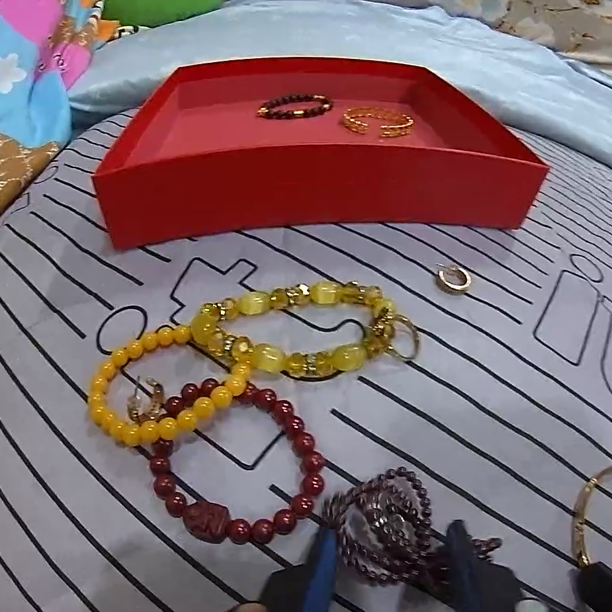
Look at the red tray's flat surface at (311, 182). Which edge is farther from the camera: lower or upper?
Lower
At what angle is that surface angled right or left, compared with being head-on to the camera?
8 deg right
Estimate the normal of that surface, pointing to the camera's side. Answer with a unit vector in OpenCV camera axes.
x=0.13, y=0.75, z=-0.65
